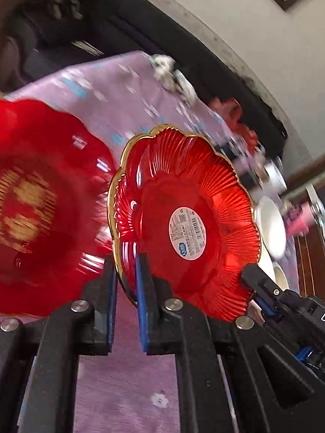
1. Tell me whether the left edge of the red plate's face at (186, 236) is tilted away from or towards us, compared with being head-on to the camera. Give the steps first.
Normal (right, down, forward): [0.63, -0.22, -0.74]
Result: Towards us.
